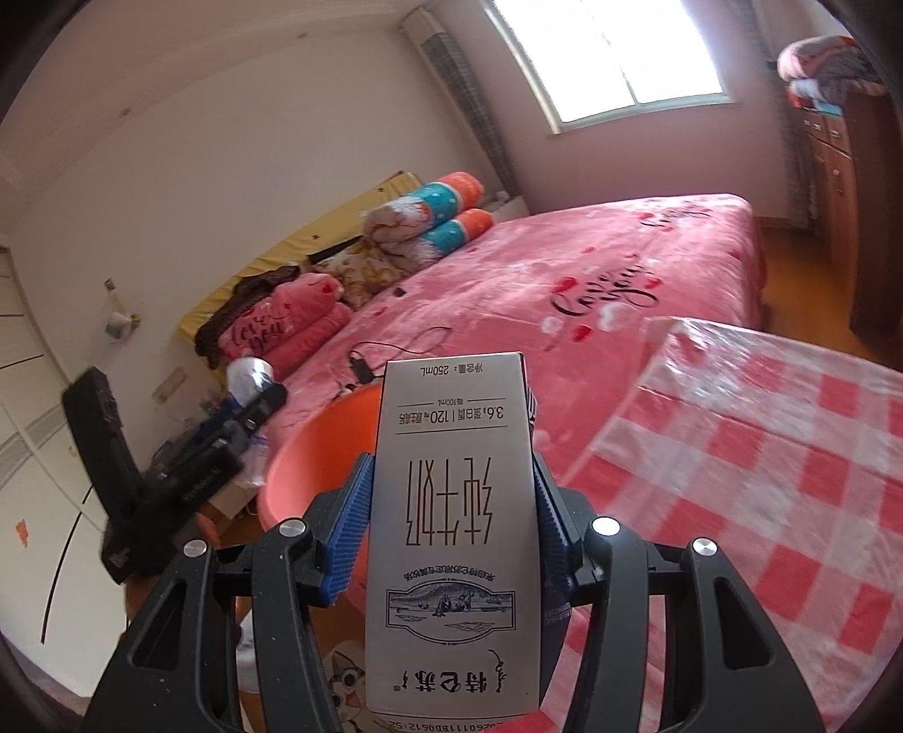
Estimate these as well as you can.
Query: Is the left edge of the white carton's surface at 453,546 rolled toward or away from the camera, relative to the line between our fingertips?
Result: Away.
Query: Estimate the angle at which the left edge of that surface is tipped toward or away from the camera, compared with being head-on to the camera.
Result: Away by 8°.
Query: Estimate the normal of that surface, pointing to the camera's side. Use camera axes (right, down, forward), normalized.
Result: (-0.15, -0.54, -0.83)
